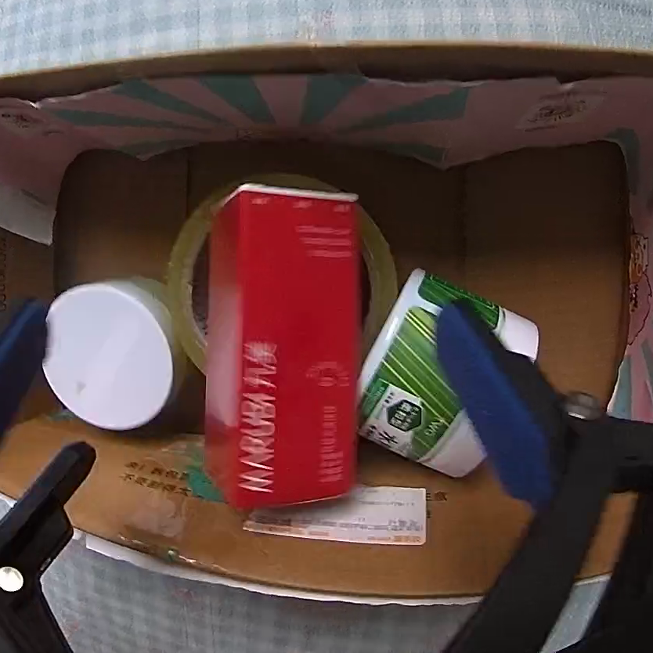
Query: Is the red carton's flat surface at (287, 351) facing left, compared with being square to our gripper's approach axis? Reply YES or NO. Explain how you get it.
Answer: Normal (right, down, forward): x=0.33, y=-0.02, z=-0.94
Fingers: x=-0.17, y=-0.55, z=0.82
Result: NO
